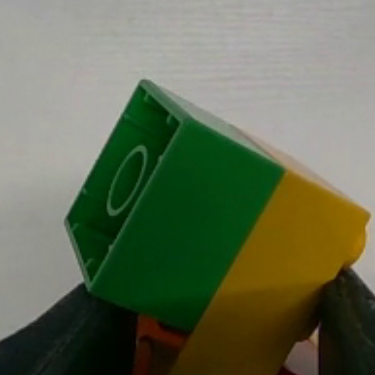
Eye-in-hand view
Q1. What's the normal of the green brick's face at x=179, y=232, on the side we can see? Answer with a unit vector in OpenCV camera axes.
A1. [0.24, 0.30, -0.92]

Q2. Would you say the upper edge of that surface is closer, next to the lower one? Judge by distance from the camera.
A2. yep

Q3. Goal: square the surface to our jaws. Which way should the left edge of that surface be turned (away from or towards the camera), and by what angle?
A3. turn it 18° away from the camera

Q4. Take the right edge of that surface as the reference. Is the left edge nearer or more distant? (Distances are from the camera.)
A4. nearer

